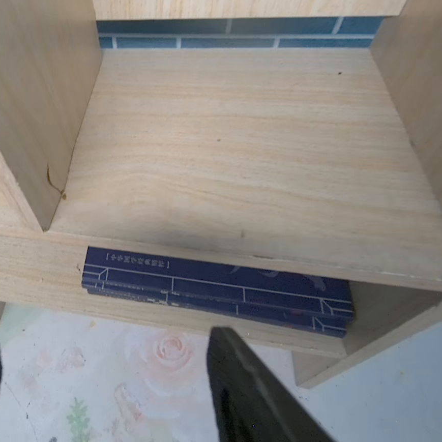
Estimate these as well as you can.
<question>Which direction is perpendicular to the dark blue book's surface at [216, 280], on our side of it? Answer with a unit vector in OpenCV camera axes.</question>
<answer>[0.17, -0.36, -0.92]</answer>
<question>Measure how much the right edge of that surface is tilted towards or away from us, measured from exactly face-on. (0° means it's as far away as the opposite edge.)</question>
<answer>9 degrees away</answer>
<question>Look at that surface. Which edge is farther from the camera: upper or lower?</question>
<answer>upper</answer>
